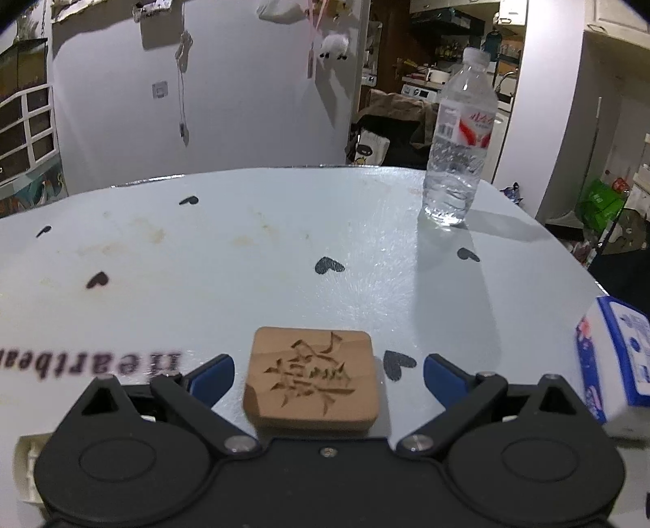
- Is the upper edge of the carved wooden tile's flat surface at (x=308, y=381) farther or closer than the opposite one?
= farther
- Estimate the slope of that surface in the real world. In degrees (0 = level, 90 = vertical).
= 1°
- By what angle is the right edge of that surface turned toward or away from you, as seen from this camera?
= away by 1°
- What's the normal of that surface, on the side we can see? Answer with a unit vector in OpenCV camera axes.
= x=0.07, y=-0.77, z=-0.63
